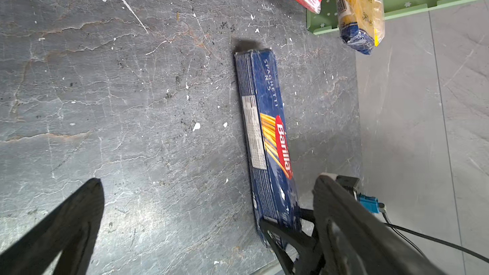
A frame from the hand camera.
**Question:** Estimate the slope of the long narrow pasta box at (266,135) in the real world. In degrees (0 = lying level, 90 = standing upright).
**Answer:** 3 degrees

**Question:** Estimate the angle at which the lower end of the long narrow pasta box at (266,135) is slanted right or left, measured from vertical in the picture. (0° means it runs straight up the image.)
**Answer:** Right by 7 degrees

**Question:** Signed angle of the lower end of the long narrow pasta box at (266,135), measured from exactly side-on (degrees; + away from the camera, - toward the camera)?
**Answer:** 12

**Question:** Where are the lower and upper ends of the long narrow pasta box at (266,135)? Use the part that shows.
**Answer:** (280,243) and (255,49)

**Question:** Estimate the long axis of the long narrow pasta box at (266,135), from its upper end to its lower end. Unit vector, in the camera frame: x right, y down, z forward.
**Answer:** x=0.11, y=0.98, z=0.19

